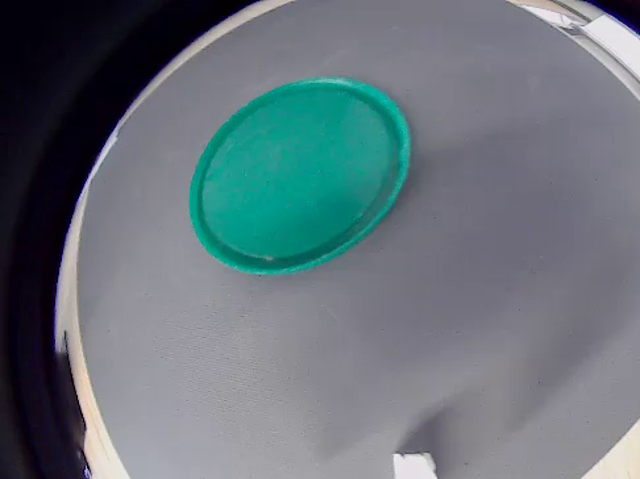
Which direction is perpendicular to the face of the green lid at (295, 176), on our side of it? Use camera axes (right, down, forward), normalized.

(-0.14, -0.27, -0.95)

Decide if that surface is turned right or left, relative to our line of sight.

left

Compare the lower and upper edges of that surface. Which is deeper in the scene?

the upper edge

